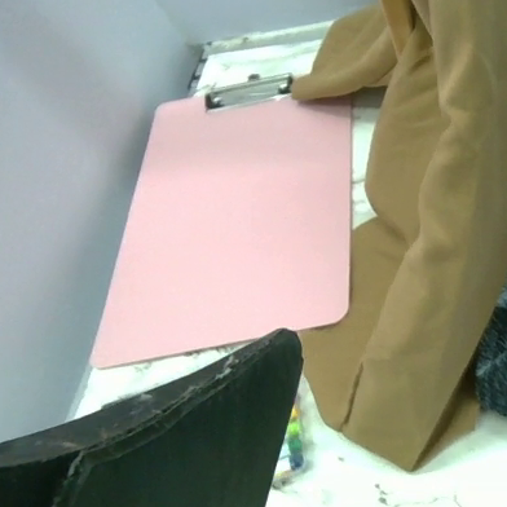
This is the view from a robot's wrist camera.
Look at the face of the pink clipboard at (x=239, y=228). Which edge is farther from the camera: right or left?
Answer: The left edge
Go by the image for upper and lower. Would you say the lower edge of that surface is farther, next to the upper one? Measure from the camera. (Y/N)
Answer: N
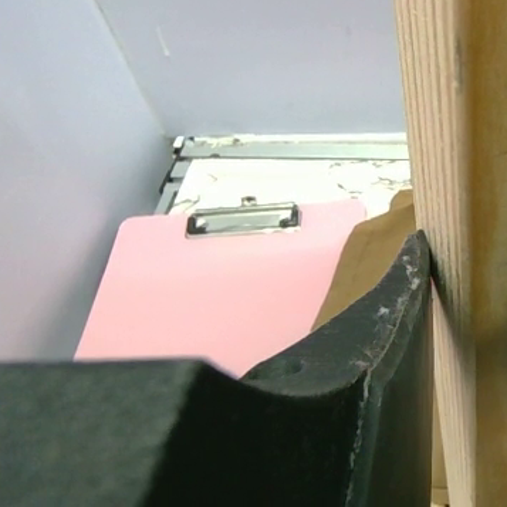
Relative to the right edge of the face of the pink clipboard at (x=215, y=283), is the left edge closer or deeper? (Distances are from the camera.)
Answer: Deeper
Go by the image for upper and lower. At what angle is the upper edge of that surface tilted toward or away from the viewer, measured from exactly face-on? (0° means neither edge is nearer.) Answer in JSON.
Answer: {"direction": "away", "degrees": 35}
